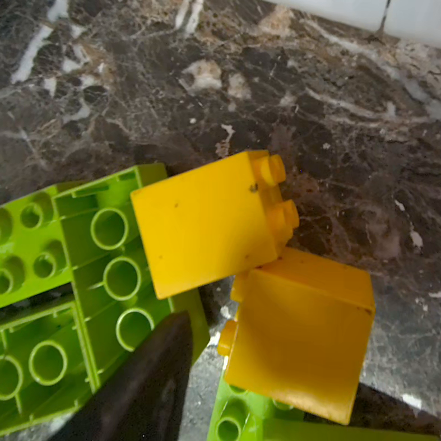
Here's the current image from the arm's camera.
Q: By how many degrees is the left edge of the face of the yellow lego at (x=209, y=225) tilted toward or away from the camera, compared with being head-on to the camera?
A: away by 20 deg
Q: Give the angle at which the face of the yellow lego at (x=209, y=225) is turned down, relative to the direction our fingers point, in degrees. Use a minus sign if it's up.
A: -29
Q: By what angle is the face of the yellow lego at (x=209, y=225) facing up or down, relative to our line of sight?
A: down by 13 deg
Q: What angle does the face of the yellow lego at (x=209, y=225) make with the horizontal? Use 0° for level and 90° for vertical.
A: 1 deg
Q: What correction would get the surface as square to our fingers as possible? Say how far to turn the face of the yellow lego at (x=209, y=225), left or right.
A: turn it right by 5 deg
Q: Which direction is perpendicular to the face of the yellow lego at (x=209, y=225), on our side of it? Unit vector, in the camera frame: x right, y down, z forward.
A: (-0.31, 0.20, -0.93)
